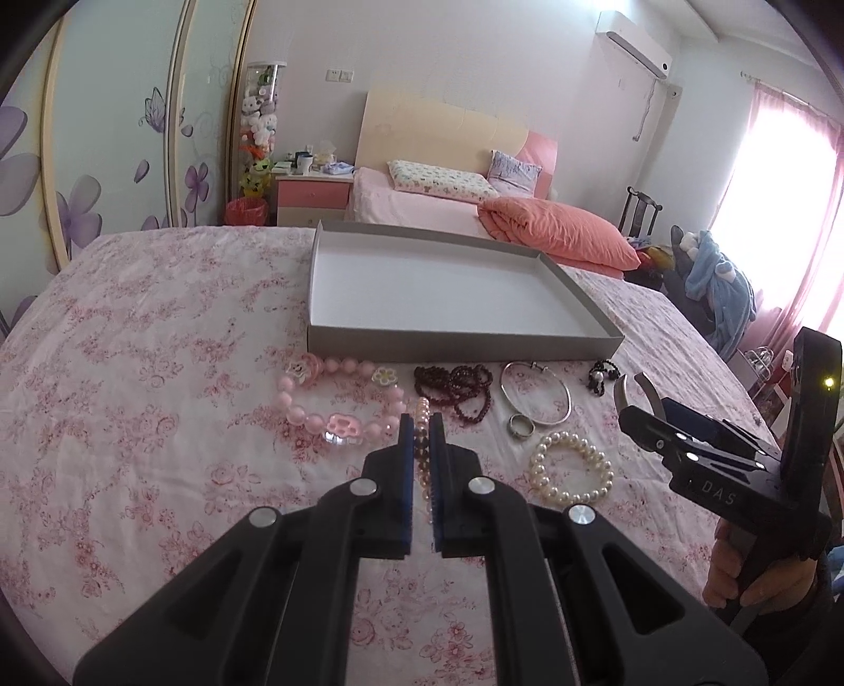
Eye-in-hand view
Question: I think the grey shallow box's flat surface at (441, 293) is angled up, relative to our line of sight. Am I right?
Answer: Yes

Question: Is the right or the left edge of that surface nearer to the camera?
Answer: The left edge

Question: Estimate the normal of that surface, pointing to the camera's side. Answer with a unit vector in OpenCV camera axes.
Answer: [0.23, -0.72, -0.65]

